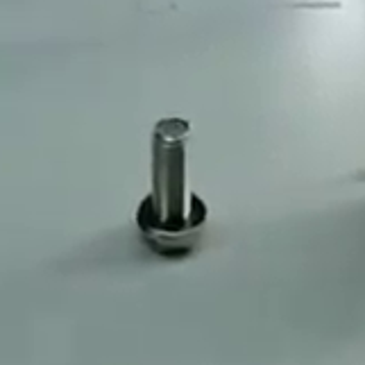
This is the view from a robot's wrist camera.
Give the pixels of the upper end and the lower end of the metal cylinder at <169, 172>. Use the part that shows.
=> <167, 118> and <173, 225>
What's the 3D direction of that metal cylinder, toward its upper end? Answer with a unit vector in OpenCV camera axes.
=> x=-0.03, y=-0.82, z=-0.58
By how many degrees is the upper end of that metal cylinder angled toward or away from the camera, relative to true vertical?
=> Away by 3°
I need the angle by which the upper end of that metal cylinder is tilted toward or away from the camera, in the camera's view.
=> Toward by 34°
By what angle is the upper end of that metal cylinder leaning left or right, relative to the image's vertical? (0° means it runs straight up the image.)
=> Left by 3°
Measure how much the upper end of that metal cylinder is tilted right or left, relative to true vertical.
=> Left by 3°
